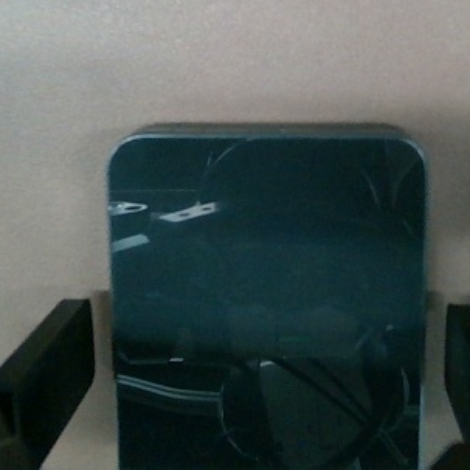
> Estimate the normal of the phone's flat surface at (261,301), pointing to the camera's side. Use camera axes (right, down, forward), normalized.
[-0.13, 0.29, -0.95]
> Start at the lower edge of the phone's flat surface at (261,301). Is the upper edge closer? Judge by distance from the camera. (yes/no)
yes
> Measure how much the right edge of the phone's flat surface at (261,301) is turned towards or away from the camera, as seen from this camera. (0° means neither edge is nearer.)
towards by 5°
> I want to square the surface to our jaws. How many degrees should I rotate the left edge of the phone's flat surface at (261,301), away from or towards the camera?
turn it towards the camera by 1°
